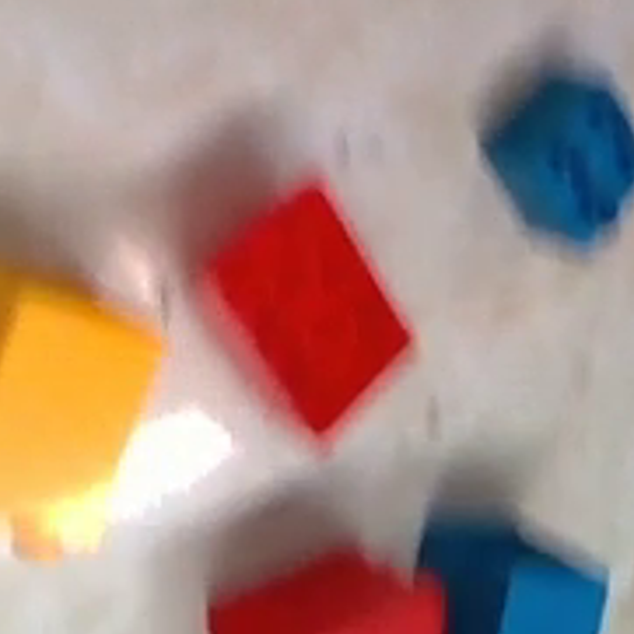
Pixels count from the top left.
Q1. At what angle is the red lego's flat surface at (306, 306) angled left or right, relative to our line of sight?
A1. right by 33 degrees

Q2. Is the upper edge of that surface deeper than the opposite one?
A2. nope

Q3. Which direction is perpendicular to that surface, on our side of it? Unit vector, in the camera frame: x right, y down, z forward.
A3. x=0.53, y=0.26, z=-0.80

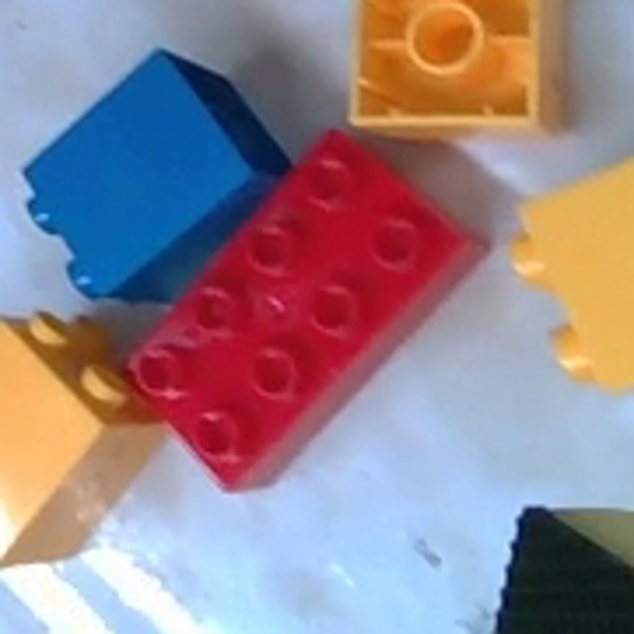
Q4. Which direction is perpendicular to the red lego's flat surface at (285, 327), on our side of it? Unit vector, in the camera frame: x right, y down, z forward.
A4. x=-0.29, y=-0.01, z=-0.96

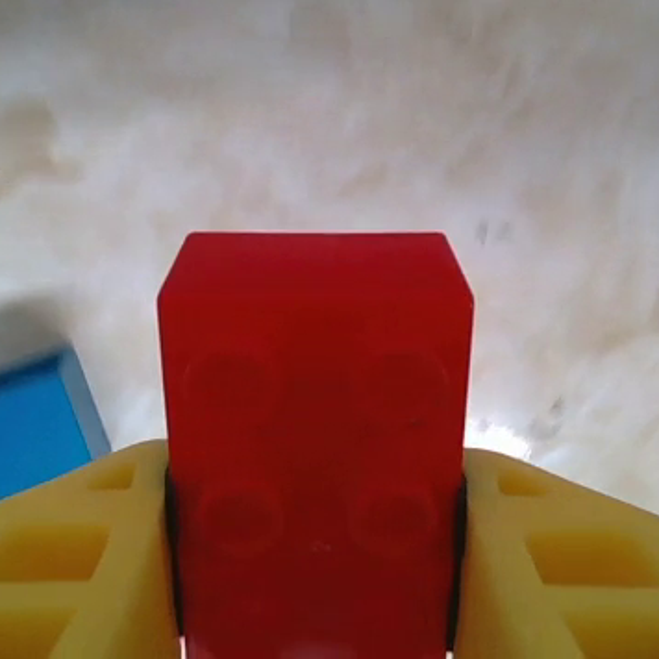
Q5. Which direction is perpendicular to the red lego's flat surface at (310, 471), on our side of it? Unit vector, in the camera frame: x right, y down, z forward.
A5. x=0.05, y=0.34, z=-0.94

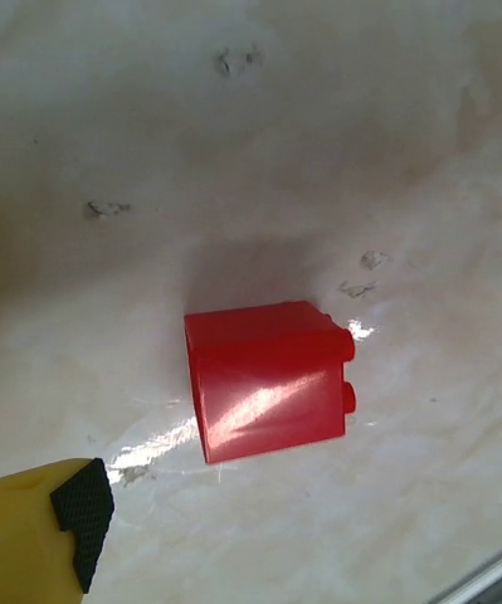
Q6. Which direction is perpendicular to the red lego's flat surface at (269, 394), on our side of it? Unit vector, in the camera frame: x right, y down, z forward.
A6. x=0.20, y=0.22, z=-0.96

